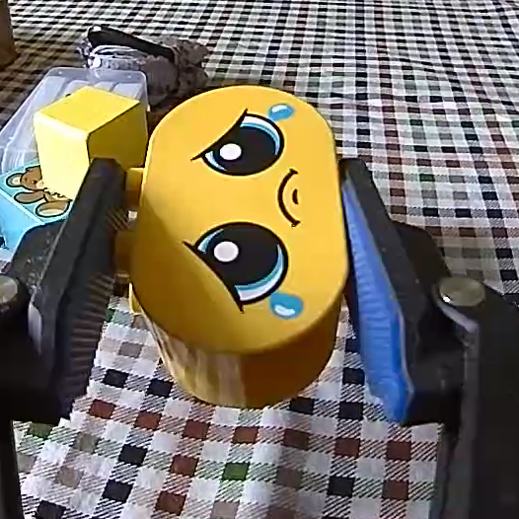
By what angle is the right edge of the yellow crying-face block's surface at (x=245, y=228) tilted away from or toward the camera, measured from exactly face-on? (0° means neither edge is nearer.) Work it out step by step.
Normal (right, down, forward): (-0.04, -0.51, -0.86)
Result: 4° toward the camera.
